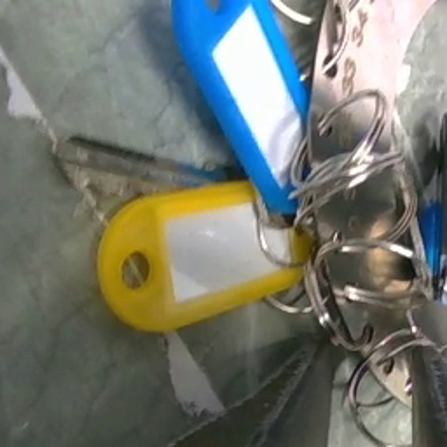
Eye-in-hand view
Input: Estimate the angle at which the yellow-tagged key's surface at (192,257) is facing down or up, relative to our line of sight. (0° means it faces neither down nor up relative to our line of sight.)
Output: Down by 3 degrees
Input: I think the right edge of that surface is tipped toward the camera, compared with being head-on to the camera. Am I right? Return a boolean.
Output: False
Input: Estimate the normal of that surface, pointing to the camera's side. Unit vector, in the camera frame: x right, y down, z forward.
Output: [0.67, 0.01, -0.75]
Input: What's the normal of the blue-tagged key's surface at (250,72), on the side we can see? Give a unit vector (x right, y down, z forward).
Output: [0.72, 0.06, -0.70]
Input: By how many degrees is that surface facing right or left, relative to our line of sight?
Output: Right by 48 degrees
